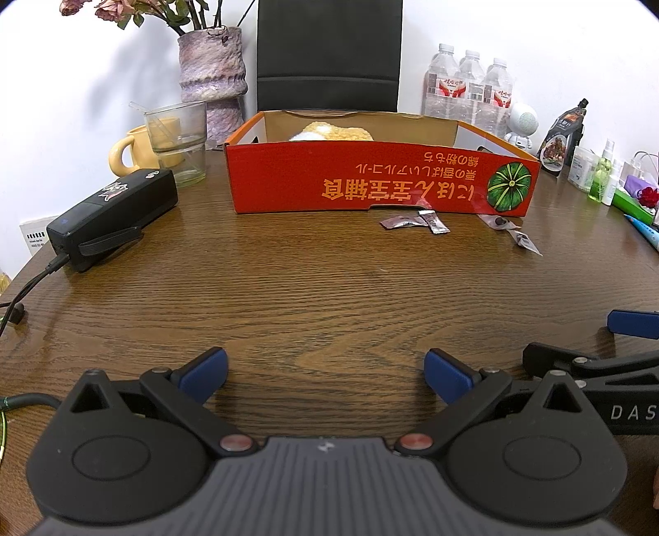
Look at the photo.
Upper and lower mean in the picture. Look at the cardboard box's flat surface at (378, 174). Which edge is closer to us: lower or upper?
upper

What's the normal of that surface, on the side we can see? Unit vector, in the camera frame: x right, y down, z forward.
[0.06, 0.63, -0.77]

